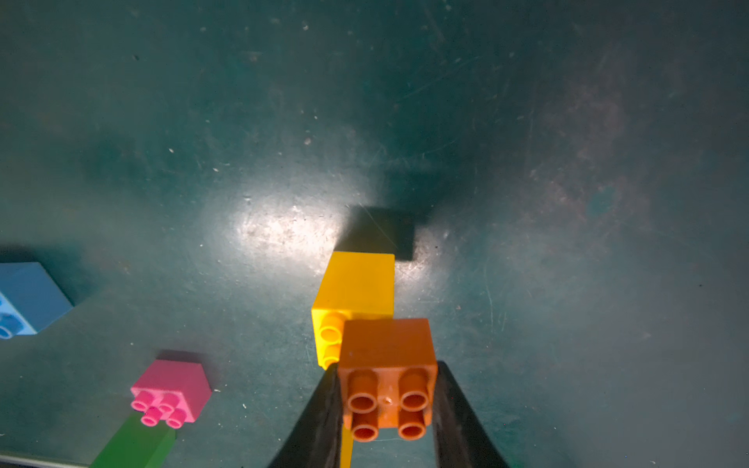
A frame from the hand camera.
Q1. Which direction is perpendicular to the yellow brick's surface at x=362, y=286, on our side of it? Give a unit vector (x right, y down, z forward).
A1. (0.09, -0.86, -0.50)

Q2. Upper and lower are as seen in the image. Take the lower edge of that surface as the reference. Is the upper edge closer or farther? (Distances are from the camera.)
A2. Farther.

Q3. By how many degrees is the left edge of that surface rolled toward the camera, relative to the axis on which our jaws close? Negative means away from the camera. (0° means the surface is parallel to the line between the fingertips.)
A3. 5

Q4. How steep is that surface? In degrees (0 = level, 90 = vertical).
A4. 89°.

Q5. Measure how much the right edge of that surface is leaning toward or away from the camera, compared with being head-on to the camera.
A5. 5° away.

